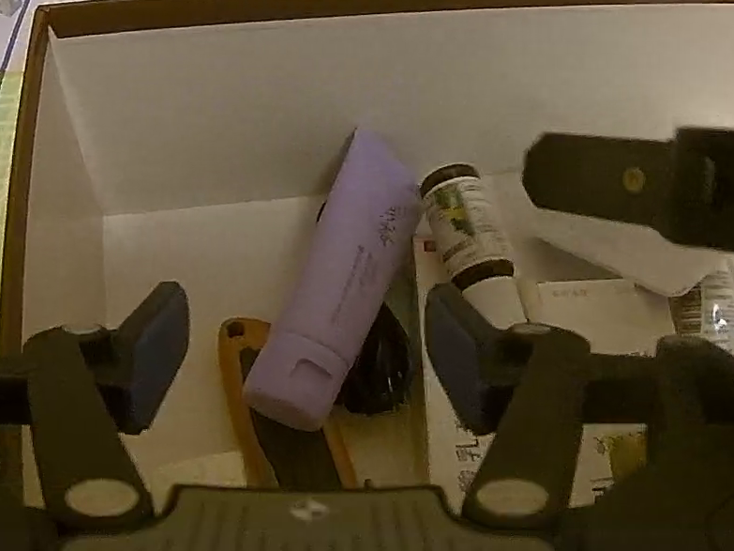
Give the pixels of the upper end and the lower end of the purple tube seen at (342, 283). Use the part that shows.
(398, 142) and (283, 423)
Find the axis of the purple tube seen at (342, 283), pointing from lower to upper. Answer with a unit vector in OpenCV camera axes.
[0.32, -0.83, 0.46]
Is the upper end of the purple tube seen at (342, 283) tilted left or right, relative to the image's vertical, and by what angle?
22° right.
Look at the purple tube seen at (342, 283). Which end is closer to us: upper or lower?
Lower.
